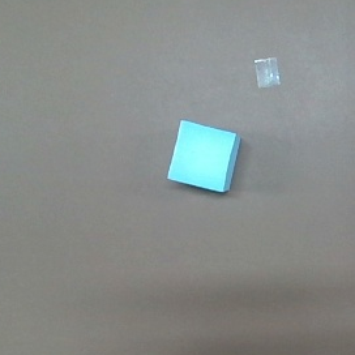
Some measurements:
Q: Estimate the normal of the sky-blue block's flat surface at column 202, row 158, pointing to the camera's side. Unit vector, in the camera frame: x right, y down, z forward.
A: x=-0.20, y=-0.01, z=-0.98
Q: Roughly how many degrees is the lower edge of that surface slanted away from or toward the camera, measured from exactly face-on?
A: 3 degrees toward the camera
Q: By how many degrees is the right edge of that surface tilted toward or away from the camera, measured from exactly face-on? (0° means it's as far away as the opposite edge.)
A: 9 degrees toward the camera
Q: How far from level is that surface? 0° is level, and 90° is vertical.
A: 3 degrees
